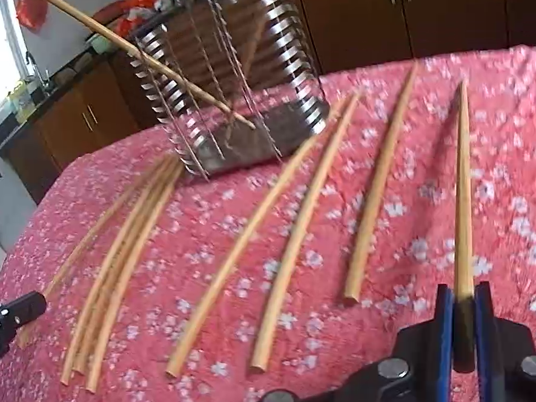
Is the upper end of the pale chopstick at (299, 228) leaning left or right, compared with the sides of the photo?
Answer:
Right.
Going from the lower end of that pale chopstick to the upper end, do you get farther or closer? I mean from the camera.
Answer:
Farther.
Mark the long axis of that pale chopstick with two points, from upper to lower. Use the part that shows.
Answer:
(358, 92) and (256, 369)
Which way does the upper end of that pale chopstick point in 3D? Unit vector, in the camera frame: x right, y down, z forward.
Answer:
x=0.35, y=-0.69, z=0.63
